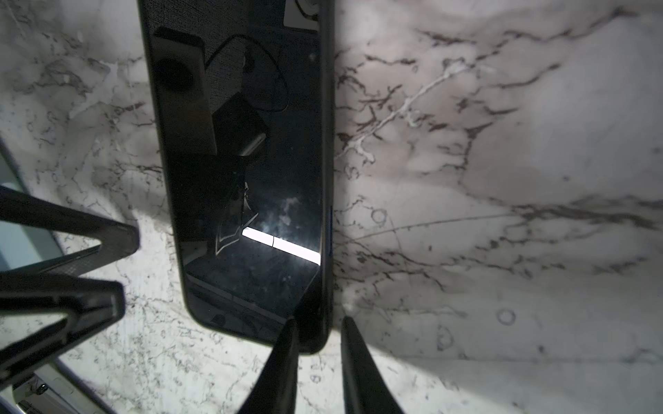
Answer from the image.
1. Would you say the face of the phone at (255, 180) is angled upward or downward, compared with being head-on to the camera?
Down
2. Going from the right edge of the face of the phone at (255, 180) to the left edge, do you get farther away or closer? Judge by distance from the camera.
Farther away
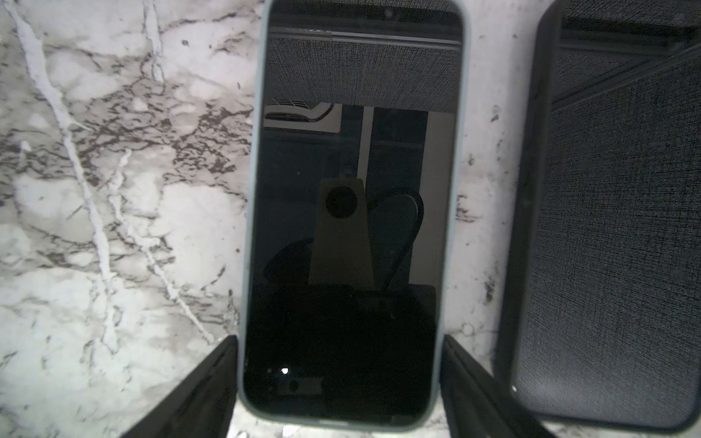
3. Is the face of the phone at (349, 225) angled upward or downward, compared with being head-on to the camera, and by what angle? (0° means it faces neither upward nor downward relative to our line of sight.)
4 degrees down
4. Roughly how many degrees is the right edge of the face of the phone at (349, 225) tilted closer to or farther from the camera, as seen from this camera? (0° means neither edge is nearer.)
2 degrees farther
